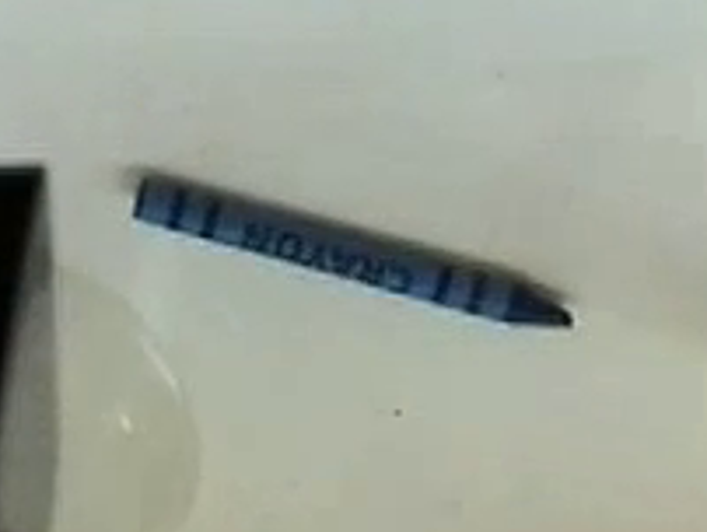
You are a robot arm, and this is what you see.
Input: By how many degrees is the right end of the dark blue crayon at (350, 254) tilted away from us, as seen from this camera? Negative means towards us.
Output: -1
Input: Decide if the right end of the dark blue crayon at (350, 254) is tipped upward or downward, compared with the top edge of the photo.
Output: downward
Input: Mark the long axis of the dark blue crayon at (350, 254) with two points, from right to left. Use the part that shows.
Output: (570, 317) and (133, 193)
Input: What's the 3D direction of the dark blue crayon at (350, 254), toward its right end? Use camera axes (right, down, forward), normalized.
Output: [0.96, 0.27, -0.02]
